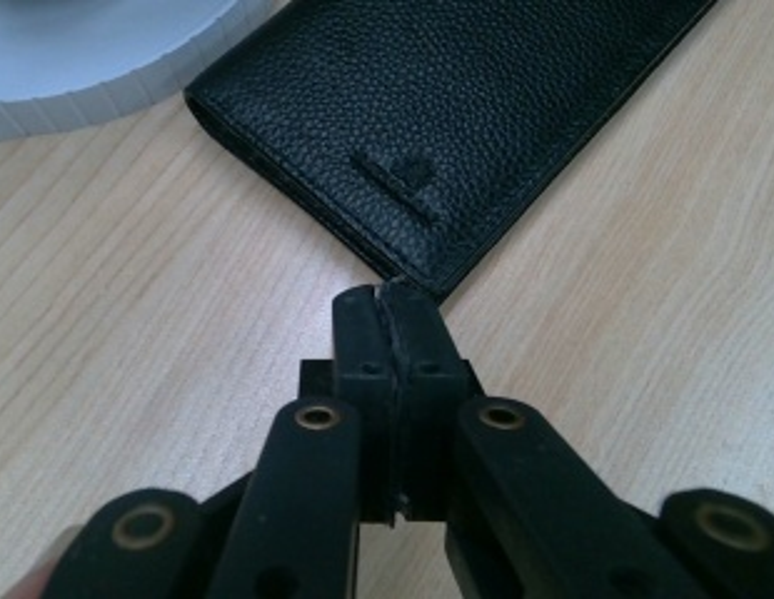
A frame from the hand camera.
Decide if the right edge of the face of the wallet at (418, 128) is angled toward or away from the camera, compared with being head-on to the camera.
away

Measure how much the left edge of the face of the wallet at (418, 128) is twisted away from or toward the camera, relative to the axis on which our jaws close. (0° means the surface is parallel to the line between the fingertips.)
0 degrees

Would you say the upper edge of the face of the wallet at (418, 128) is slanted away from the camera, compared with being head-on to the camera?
yes

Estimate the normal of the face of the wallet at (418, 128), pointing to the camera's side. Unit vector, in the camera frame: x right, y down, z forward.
(0.11, -0.29, -0.95)

